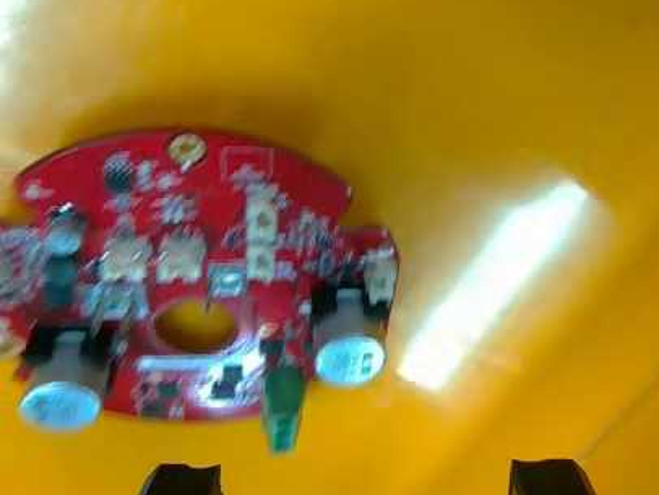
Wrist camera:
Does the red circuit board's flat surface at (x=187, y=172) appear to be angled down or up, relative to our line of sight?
Down.

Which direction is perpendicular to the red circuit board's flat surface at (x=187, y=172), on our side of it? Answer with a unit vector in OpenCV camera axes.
[0.08, 0.64, -0.77]

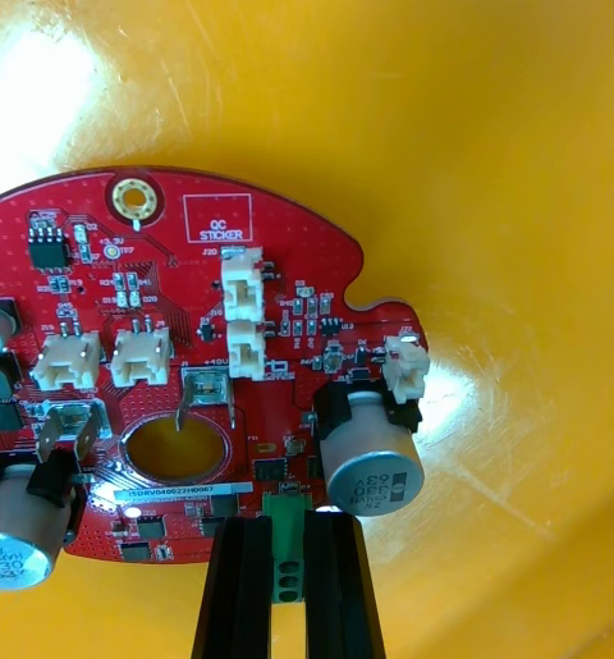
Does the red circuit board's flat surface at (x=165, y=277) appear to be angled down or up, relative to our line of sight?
Down.

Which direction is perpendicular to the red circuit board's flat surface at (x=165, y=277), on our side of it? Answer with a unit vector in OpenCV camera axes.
[0.12, 0.49, -0.86]

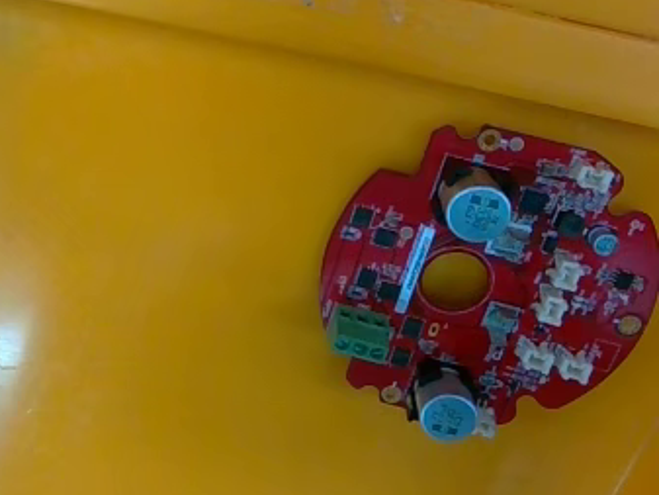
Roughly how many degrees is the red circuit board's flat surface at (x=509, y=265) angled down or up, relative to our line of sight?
28 degrees down.

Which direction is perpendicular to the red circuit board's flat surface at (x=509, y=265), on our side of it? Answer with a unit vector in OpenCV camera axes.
[0.03, 0.44, -0.90]

